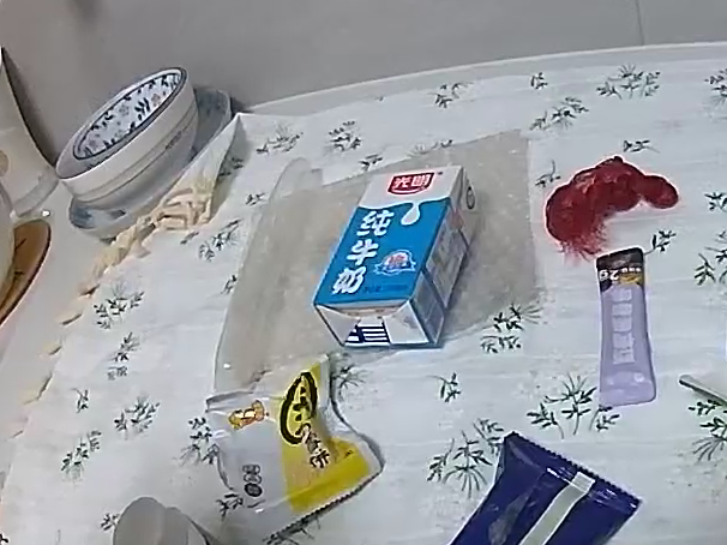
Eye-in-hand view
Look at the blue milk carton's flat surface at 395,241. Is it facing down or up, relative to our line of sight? Up.
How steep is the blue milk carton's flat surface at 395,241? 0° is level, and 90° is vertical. 1 degree.
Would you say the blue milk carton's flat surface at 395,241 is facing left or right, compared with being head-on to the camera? Left.
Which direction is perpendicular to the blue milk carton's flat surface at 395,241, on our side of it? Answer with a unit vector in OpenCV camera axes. [-0.41, -0.69, -0.60]
